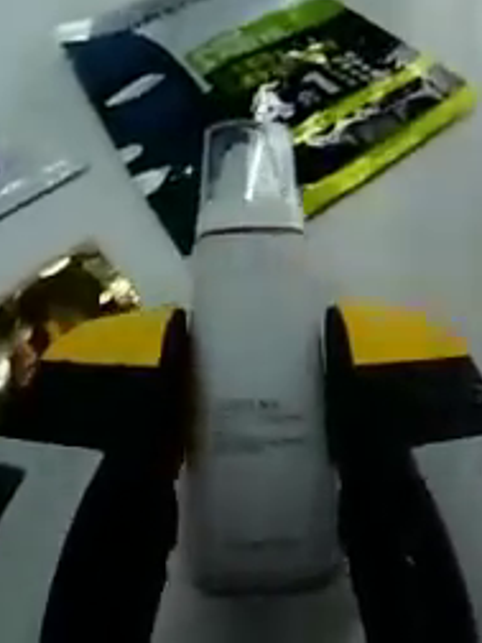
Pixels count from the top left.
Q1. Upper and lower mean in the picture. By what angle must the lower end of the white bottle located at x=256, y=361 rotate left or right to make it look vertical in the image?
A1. turn it 1 degree left

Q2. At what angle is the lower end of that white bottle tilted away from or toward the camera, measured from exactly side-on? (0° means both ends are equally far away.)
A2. 23 degrees toward

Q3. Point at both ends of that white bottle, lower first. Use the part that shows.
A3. x=262, y=593 and x=251, y=121

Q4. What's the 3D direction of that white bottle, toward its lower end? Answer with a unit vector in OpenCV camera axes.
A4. (0.01, 0.92, -0.38)

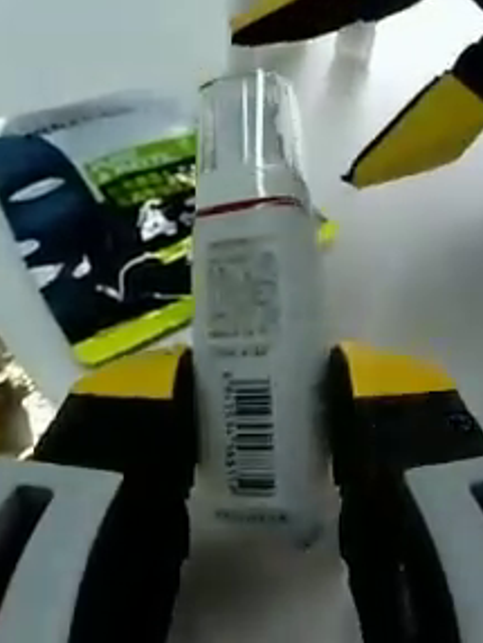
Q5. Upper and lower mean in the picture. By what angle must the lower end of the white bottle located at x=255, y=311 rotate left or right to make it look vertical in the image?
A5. turn it 3 degrees left

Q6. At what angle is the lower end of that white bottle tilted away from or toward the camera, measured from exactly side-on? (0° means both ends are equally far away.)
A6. 11 degrees toward

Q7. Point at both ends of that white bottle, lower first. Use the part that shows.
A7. x=267, y=545 and x=244, y=71

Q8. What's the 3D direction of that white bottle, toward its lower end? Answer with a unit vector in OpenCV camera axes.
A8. (0.04, 0.99, -0.13)

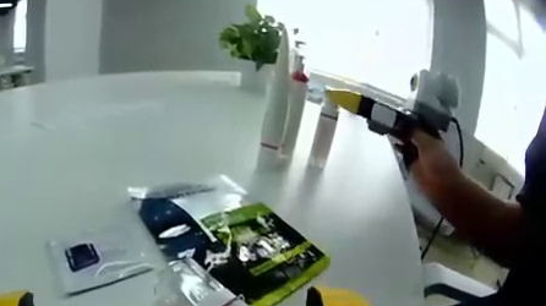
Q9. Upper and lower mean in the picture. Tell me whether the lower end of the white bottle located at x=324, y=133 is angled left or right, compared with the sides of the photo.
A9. left

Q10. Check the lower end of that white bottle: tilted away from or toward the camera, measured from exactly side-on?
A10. away

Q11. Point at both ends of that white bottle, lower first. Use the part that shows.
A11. x=315, y=166 and x=332, y=99

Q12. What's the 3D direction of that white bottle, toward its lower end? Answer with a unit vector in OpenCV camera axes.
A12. (-0.21, 0.91, 0.36)

